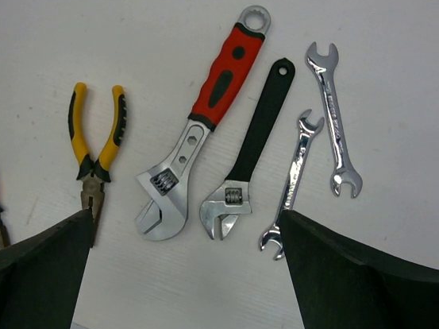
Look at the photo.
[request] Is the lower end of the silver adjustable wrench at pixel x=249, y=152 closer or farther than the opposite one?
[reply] closer
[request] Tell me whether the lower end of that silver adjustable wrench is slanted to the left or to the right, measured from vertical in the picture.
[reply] to the left
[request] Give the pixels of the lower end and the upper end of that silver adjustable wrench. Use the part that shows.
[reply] x=212, y=239 and x=287, y=59
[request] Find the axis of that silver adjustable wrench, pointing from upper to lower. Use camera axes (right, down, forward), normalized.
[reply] (-0.39, 0.91, -0.12)
